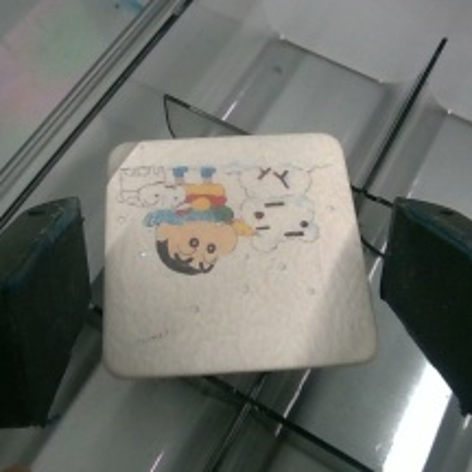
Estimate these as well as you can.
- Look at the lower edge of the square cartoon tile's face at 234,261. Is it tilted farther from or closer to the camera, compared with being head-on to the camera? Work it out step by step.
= Normal (right, down, forward): (0.04, -0.43, -0.90)
Result: Closer
